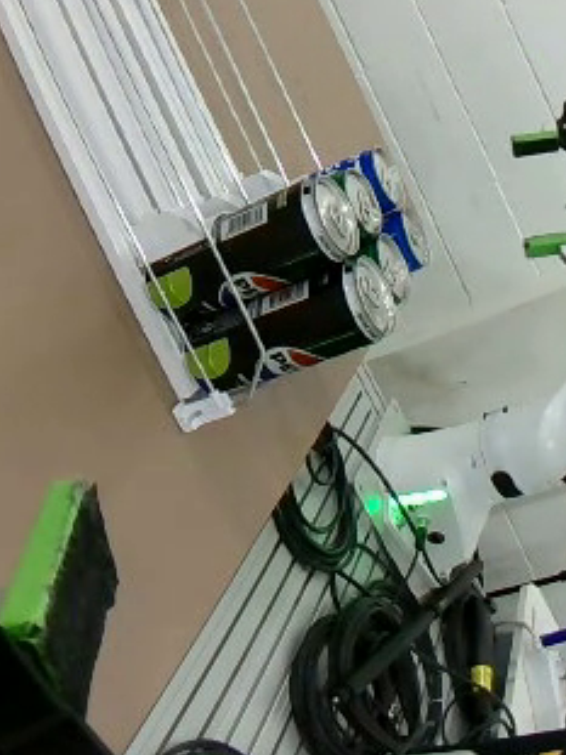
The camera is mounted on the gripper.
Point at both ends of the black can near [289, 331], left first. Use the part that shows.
[188, 369] and [391, 292]

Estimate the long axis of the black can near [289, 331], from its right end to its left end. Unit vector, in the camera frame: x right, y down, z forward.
[-0.84, 0.30, 0.45]

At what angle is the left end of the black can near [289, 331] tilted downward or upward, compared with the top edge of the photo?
21 deg downward.

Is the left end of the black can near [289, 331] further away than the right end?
Yep.

